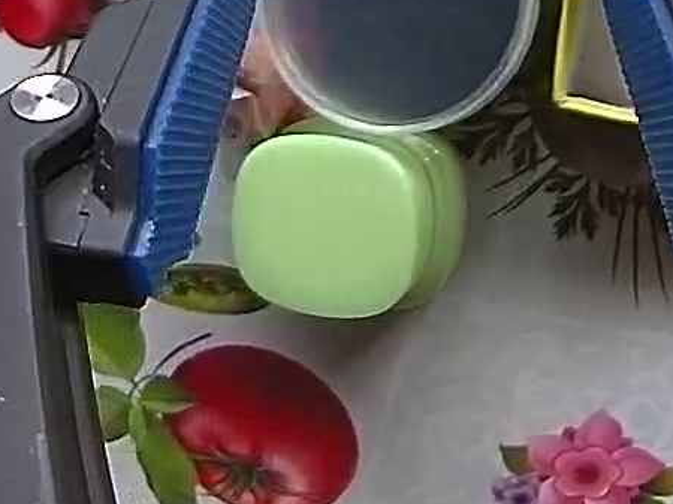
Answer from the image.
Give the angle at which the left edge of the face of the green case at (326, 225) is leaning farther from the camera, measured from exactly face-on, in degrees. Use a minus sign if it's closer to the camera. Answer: 20
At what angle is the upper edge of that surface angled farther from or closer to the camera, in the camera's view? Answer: 9° closer.
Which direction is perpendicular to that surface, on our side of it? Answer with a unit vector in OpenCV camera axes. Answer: x=-0.33, y=0.17, z=-0.93
